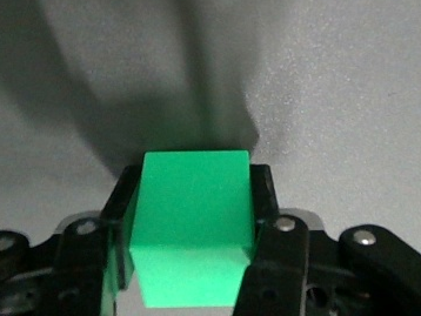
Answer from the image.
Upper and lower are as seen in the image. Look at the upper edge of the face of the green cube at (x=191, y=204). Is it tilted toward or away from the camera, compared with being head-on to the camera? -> away
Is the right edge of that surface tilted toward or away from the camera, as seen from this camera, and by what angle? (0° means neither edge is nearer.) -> toward by 2°
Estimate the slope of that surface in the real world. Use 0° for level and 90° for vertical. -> 89°
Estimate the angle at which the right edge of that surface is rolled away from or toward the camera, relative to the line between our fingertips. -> away by 3°
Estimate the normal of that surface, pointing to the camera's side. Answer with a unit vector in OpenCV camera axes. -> (0.01, -0.65, -0.76)
